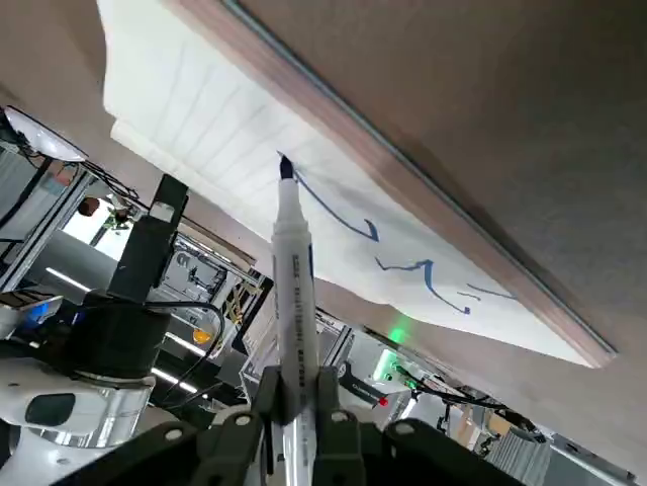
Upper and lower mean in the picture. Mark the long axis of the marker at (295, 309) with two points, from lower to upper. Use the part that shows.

(304, 484) and (287, 154)

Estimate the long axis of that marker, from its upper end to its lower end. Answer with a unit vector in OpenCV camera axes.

x=0.04, y=1.00, z=0.08

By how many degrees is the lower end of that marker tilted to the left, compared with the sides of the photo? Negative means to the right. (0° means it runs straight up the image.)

-3

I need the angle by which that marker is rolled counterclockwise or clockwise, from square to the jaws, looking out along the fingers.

2 degrees CCW

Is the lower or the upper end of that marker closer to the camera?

Upper

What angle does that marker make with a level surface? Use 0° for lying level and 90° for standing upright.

54 degrees

